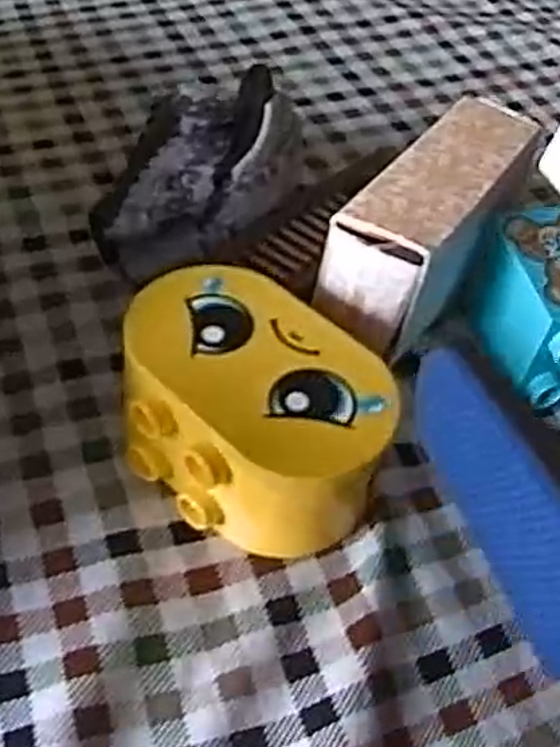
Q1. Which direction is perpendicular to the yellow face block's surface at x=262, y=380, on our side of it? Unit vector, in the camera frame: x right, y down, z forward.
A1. x=0.12, y=-0.63, z=-0.76

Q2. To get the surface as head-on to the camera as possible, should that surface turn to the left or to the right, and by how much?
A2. Turn it to the left by 8°.

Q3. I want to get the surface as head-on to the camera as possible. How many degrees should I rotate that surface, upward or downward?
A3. Turn it downward by 39°.

